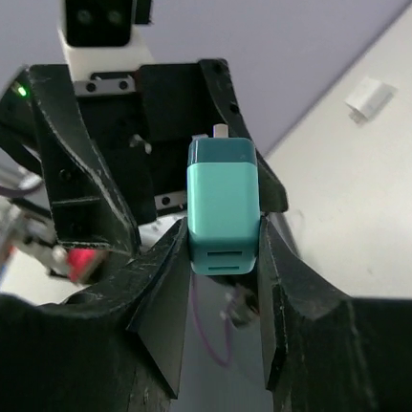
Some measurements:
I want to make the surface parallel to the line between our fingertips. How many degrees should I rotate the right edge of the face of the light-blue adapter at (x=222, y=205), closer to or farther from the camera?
Turn it 6 deg closer to the camera.
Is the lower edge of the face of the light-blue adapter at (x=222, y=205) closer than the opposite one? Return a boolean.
True
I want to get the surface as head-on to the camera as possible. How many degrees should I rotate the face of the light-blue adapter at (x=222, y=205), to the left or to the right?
Turn it 3 deg to the left.
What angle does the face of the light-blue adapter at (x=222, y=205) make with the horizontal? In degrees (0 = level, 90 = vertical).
57 deg.
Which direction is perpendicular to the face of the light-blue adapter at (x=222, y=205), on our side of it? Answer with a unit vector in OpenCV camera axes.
(0.01, -0.32, -0.95)
